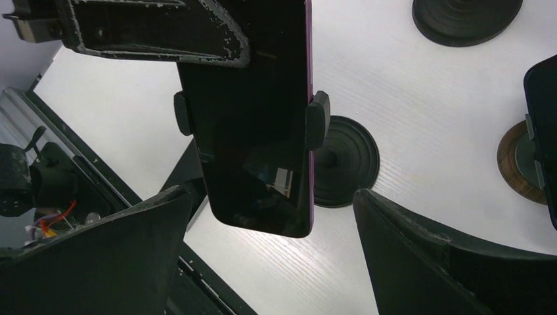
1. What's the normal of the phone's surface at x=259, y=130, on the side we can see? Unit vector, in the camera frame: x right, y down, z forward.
(-0.29, 0.47, -0.84)
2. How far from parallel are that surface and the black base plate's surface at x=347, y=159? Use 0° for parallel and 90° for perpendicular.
38 degrees.
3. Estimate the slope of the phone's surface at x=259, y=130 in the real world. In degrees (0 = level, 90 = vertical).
38 degrees.
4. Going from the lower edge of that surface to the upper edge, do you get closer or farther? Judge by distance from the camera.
Closer.
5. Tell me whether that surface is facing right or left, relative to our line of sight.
Left.
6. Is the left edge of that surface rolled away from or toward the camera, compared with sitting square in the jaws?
Away.
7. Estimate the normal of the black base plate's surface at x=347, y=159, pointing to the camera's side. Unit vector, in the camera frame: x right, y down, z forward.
(-0.27, -0.18, -0.95)
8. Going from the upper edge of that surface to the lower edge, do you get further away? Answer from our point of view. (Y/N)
N
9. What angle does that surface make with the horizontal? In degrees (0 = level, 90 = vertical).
1 degree.
